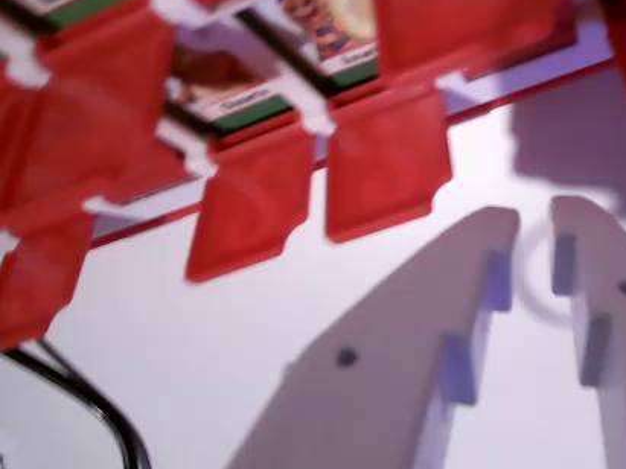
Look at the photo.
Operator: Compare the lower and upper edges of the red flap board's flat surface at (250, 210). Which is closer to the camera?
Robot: lower
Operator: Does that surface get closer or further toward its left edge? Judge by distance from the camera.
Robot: further
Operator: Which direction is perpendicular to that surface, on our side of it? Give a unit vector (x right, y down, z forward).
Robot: x=-0.46, y=-0.45, z=-0.76
